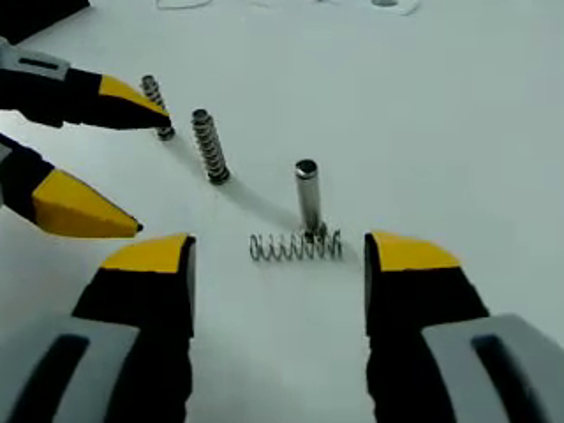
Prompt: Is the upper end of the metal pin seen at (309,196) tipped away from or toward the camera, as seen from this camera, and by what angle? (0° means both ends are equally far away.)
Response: 51° toward.

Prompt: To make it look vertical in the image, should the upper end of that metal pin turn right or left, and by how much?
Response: Turn it 6° right.

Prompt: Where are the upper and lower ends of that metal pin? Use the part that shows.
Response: (305,159) and (313,233)

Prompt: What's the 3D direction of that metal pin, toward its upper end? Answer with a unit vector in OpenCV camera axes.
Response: x=-0.12, y=-0.61, z=-0.78

